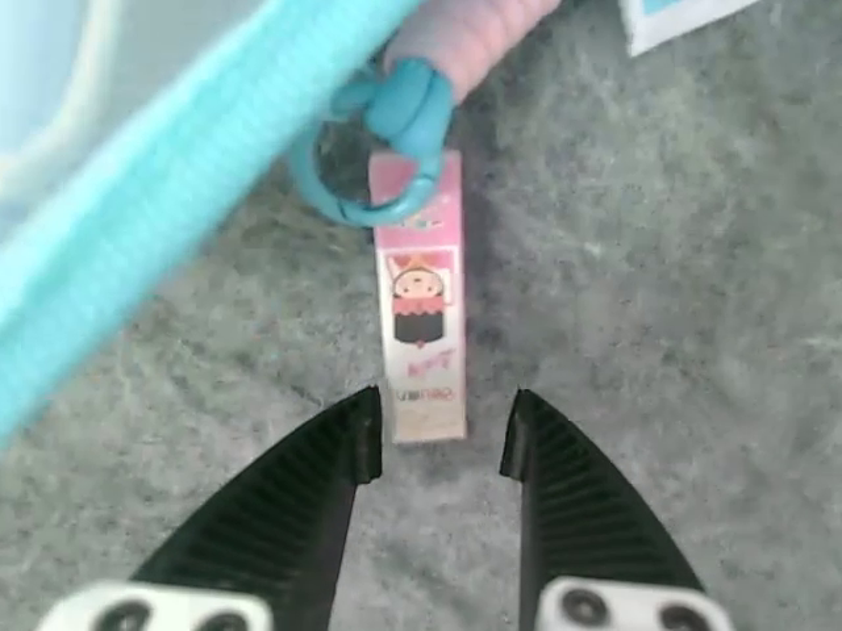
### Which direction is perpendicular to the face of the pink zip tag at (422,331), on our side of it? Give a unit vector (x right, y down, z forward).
[0.05, 0.26, -0.96]

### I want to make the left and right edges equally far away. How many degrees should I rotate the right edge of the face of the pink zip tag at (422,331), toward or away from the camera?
turn it 3 degrees toward the camera

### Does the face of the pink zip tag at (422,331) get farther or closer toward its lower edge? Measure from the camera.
farther

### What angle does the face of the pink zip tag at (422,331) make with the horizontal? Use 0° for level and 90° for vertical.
0 degrees

